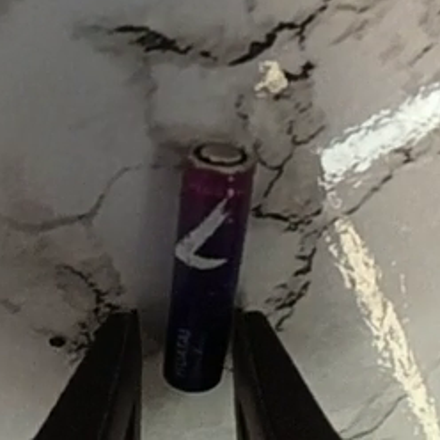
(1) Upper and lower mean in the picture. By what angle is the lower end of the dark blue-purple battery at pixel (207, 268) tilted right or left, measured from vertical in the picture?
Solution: 7° left
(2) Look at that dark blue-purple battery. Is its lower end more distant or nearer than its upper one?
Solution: More distant
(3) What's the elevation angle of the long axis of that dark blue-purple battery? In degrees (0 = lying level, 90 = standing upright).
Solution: 1°
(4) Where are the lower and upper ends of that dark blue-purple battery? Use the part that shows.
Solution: (191, 392) and (221, 143)
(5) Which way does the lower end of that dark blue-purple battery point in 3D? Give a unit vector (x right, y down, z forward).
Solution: x=-0.10, y=0.88, z=0.47
